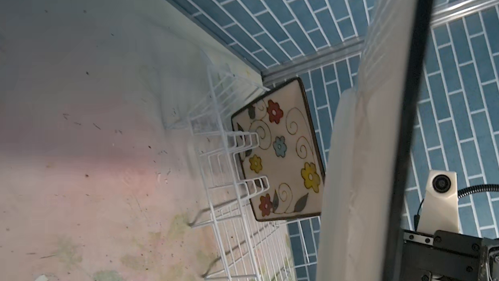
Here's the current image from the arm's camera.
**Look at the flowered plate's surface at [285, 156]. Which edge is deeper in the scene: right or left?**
Left

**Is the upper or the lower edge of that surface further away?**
Lower

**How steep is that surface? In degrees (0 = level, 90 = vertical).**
67°

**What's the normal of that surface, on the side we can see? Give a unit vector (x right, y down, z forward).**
[-0.78, 0.14, -0.61]

